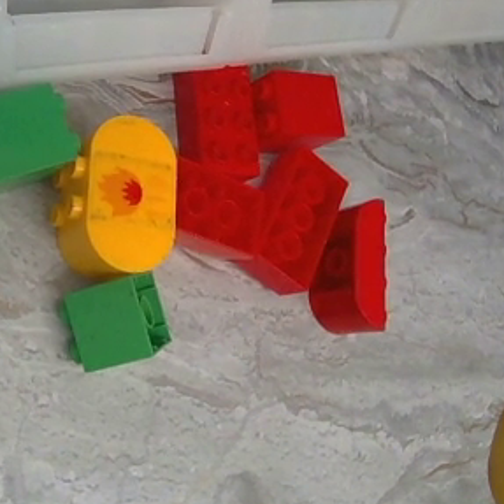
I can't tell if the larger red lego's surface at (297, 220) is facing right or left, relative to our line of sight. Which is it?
right

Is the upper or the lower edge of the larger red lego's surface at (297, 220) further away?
upper

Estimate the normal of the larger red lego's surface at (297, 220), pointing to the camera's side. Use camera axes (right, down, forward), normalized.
(0.58, -0.18, -0.79)

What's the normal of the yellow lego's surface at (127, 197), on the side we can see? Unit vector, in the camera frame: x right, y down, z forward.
(0.56, -0.16, -0.81)

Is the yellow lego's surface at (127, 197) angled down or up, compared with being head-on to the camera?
up

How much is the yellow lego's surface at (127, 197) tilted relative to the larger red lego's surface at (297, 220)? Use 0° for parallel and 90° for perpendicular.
2 degrees

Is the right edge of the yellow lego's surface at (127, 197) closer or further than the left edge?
further

